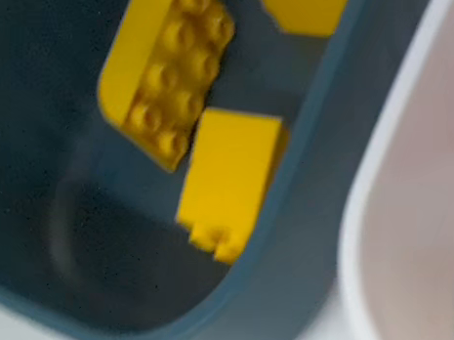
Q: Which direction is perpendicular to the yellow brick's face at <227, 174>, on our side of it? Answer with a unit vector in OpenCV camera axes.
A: x=-0.45, y=-0.45, z=-0.77
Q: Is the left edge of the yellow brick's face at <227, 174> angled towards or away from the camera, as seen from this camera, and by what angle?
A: 30° away from the camera
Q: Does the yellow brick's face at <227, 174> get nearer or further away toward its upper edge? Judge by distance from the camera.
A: further away
